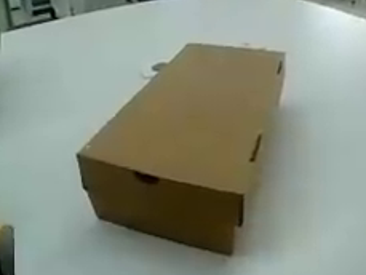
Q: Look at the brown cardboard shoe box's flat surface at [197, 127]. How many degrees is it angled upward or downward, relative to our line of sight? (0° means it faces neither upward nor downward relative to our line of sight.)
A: up by 55 degrees
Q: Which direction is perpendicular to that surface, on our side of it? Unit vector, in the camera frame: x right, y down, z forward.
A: (-0.06, -0.80, -0.59)
